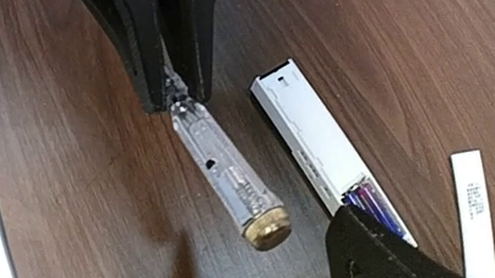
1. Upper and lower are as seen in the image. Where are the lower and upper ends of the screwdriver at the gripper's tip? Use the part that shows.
<277, 245> and <159, 71>
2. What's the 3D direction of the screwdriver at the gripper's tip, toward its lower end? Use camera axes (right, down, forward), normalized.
(0.53, 0.68, -0.51)
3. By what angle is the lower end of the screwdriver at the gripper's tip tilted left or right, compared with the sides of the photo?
Right by 34 degrees
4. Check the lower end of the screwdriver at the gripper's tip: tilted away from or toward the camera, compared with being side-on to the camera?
Toward
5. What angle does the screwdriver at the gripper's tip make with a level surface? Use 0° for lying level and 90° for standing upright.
23 degrees
